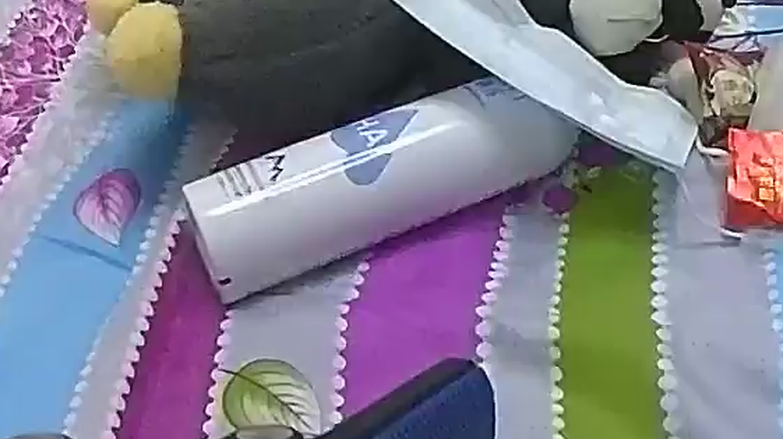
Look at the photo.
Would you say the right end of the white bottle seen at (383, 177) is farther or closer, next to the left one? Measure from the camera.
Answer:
Farther.
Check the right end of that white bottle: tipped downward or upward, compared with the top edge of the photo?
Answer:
Upward.
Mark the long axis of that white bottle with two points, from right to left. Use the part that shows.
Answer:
(571, 108) and (198, 249)
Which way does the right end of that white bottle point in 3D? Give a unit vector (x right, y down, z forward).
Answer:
[0.90, -0.35, 0.28]
